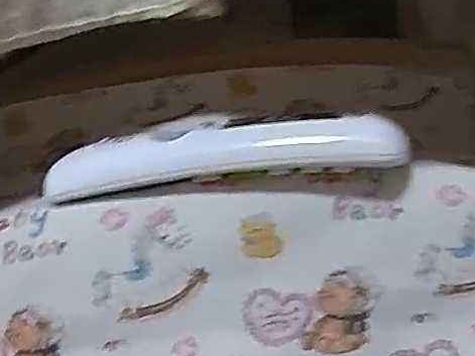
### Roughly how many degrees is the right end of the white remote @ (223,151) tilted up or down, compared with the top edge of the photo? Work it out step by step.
Ends: right (410,144); left (38,182)
Result: 6 degrees up

